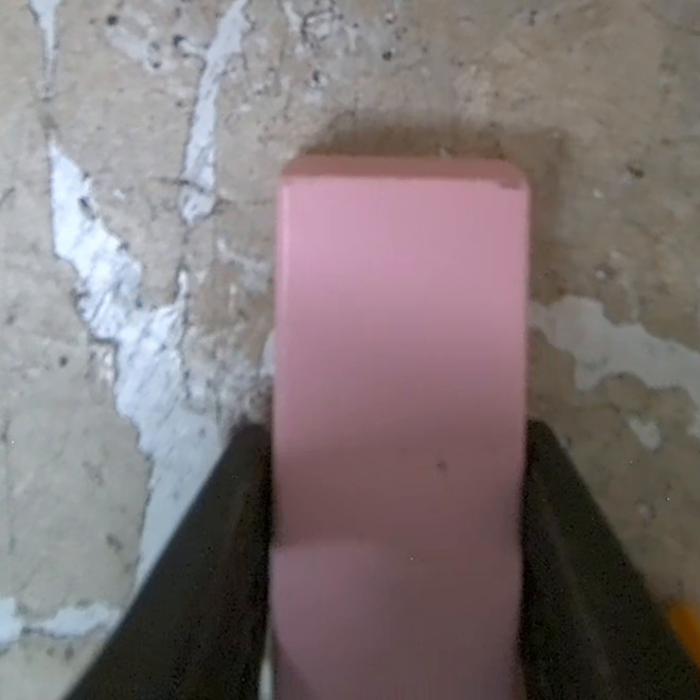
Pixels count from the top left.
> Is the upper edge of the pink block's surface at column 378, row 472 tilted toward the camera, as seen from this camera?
Yes
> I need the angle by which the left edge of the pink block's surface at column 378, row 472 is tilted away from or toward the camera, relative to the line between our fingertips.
0 degrees
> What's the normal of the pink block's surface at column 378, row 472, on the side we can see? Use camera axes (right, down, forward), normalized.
[-0.05, 0.33, -0.94]
